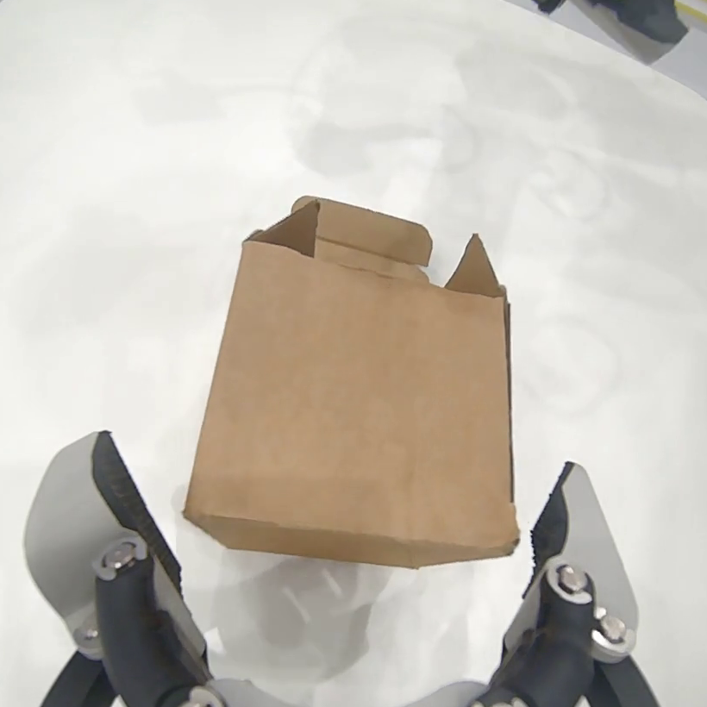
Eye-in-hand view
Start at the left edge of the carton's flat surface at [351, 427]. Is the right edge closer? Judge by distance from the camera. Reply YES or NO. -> NO
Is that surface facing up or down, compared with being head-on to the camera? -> up
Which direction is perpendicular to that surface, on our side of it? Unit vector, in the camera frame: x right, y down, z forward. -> x=0.19, y=-0.53, z=-0.83
